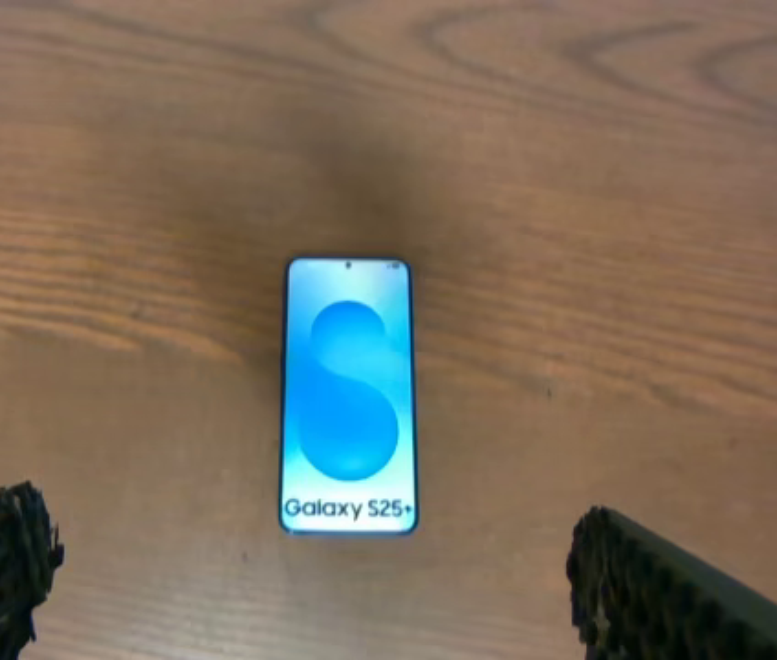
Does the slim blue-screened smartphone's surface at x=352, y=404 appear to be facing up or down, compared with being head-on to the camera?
up
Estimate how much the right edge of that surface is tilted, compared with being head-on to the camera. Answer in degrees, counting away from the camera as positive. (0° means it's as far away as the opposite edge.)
5
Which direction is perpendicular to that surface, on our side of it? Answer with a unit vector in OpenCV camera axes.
(0.14, -0.27, -0.95)
